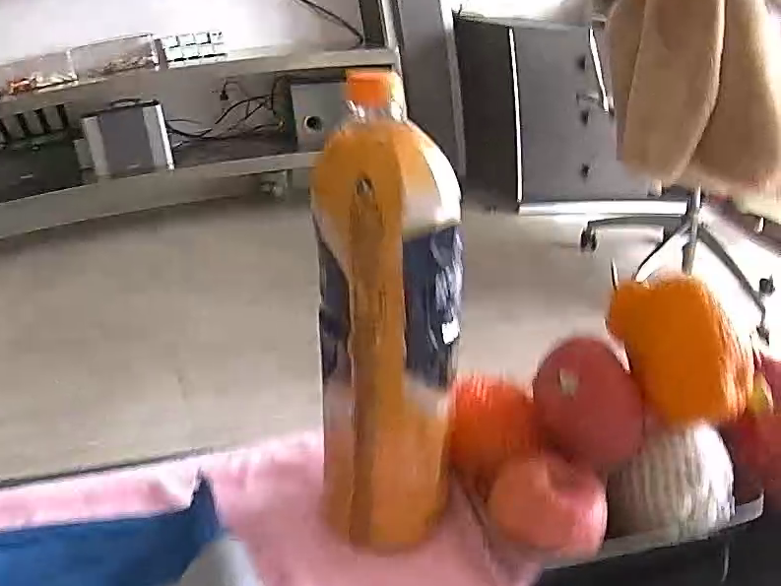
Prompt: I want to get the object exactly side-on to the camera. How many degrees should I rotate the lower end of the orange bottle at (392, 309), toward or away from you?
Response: Turn it 23° toward me.

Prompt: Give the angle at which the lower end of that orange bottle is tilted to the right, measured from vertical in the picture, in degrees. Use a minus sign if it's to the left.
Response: 0

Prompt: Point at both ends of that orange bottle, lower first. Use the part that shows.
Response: (380, 549) and (376, 71)

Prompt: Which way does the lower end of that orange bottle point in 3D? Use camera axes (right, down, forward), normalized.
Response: x=-0.01, y=0.94, z=0.34

